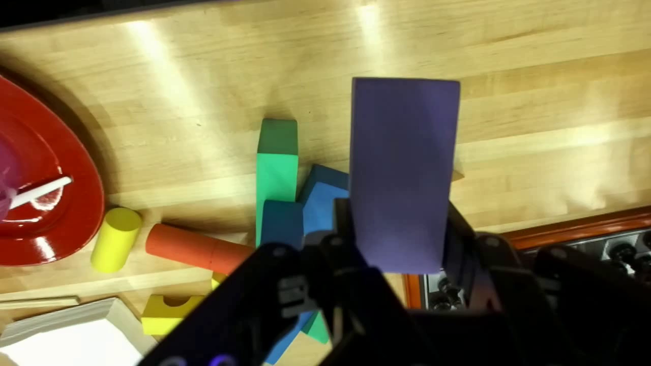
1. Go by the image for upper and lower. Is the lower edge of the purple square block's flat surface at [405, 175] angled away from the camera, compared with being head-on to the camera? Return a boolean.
true
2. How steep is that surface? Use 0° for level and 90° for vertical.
21 deg
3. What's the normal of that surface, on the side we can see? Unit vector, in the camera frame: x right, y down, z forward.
[-0.08, 0.25, -0.96]
